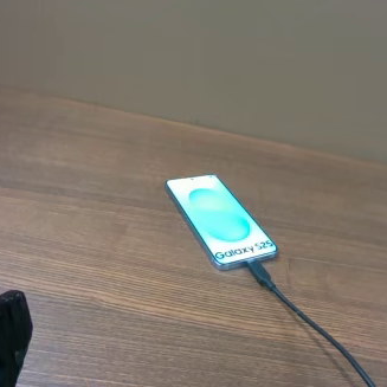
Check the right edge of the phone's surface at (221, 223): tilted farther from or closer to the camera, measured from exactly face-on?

farther

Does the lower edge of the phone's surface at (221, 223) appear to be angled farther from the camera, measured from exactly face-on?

no

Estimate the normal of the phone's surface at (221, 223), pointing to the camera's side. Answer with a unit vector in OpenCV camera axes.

(0.11, -0.82, -0.56)

